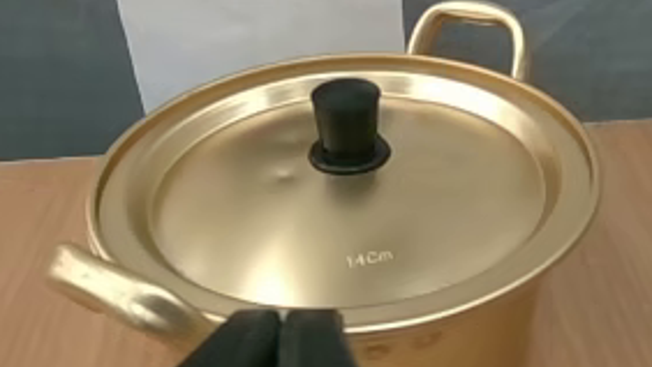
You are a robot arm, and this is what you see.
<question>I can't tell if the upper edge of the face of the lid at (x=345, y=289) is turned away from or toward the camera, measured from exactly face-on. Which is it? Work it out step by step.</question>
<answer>Normal (right, down, forward): x=-0.12, y=-0.85, z=-0.52
Result: Away.</answer>
